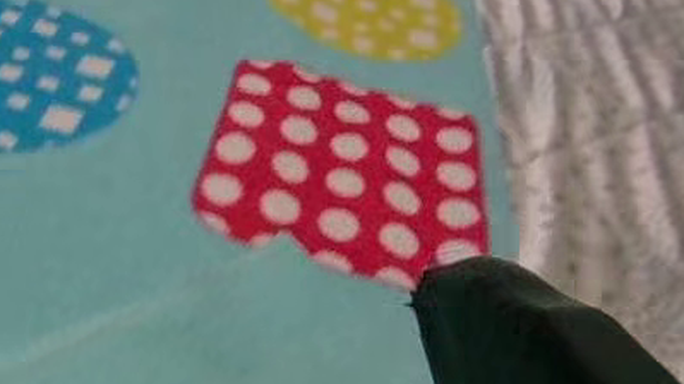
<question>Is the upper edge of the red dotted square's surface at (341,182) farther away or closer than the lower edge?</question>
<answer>Farther away.</answer>
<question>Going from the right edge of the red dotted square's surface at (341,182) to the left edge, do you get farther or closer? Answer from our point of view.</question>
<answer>Closer.</answer>
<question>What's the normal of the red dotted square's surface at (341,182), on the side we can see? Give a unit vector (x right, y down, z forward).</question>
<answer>(0.34, -0.70, -0.63)</answer>
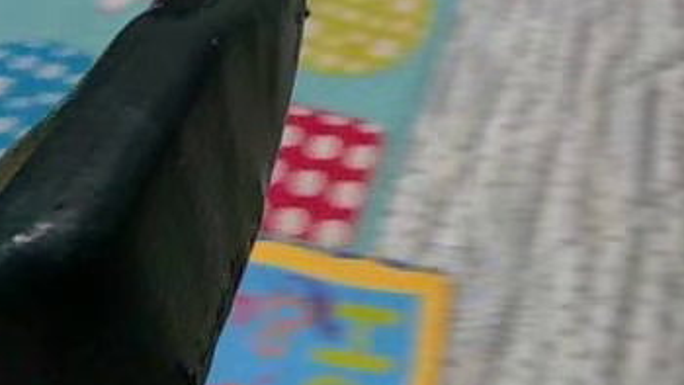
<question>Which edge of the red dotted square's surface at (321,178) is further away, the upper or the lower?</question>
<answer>Upper.</answer>
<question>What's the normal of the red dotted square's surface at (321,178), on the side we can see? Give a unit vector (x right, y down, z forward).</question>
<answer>(0.02, -0.54, -0.84)</answer>
